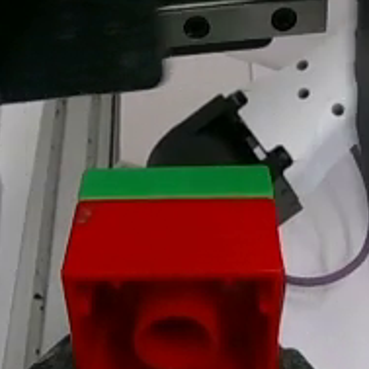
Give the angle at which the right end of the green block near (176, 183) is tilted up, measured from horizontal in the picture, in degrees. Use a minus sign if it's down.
1
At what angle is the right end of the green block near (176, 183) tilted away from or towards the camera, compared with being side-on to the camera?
0°
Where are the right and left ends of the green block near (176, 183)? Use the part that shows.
(272, 181) and (80, 185)
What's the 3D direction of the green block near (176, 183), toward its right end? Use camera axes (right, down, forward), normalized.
x=1.00, y=-0.02, z=0.01
